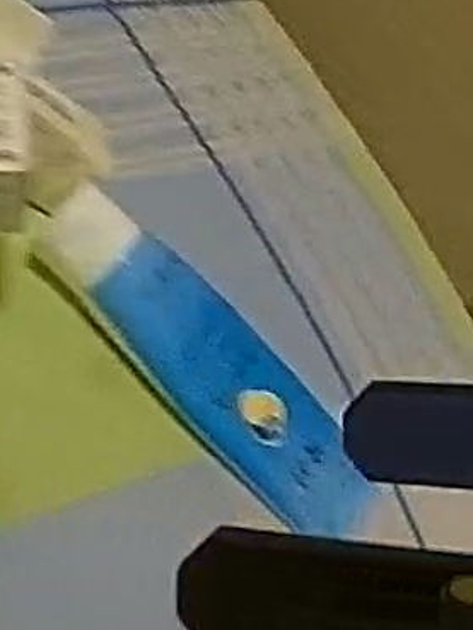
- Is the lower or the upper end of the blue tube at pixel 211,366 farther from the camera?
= lower
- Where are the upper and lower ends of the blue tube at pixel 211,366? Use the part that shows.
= 57,207 and 355,532
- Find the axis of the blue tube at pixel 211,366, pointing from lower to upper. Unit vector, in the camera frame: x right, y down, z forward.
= (-0.68, -0.67, -0.29)
